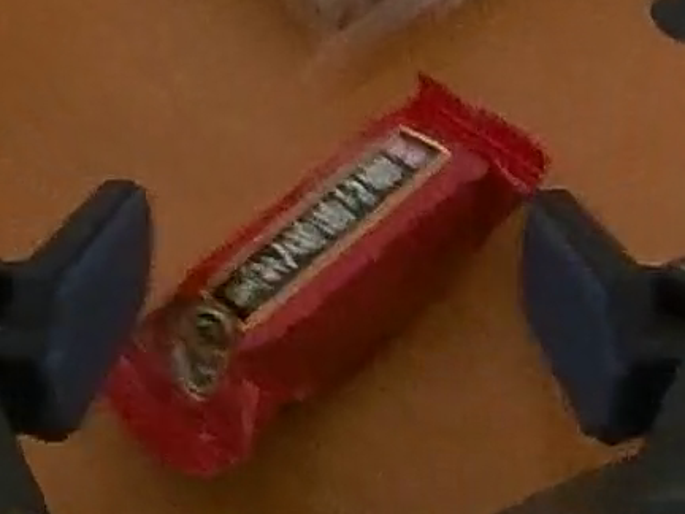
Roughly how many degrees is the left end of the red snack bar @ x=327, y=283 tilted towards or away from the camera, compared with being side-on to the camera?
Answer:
19 deg towards
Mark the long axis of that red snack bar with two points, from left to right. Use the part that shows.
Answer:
x=136, y=442 and x=514, y=117
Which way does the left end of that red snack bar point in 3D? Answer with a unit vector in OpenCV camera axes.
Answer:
[-0.71, 0.62, -0.33]
